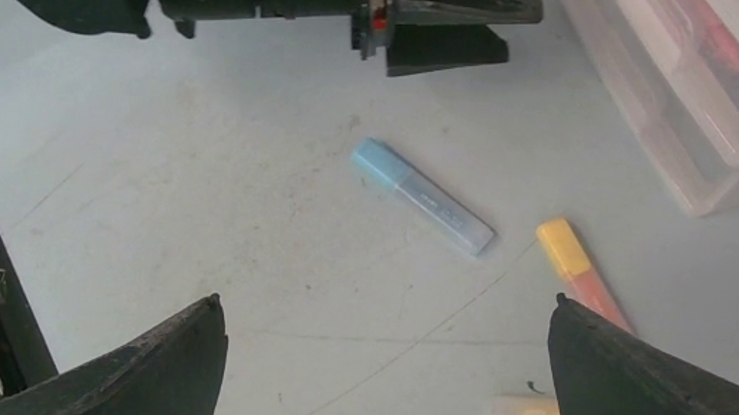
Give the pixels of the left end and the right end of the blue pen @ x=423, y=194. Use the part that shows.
x=359, y=144 and x=487, y=245

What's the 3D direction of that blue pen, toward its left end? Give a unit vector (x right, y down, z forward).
[-0.75, -0.61, 0.28]

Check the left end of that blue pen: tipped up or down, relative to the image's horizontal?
Up.

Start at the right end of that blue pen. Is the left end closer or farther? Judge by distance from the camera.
Farther.

